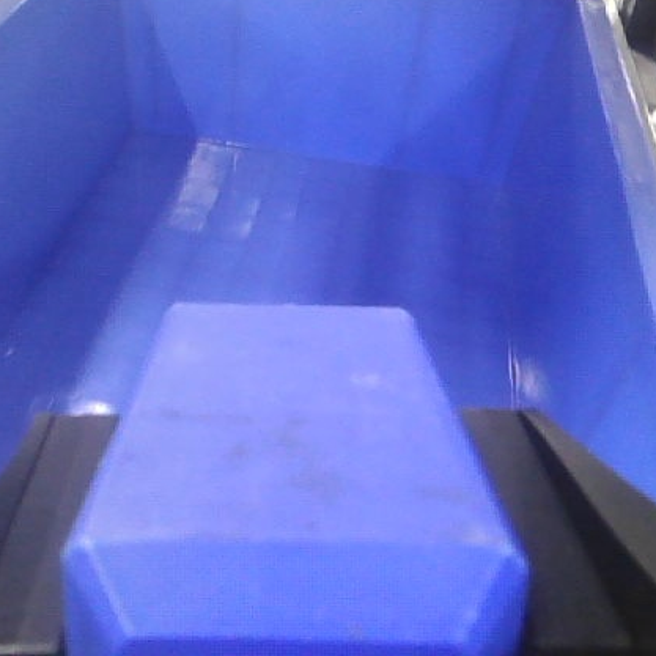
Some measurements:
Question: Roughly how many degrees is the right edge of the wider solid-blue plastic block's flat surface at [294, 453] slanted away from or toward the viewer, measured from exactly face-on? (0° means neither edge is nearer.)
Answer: 0°

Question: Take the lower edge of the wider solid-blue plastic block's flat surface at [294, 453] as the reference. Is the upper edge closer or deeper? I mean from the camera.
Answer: deeper

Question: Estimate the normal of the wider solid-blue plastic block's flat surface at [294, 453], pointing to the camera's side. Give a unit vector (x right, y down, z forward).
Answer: x=0.02, y=-0.90, z=-0.44

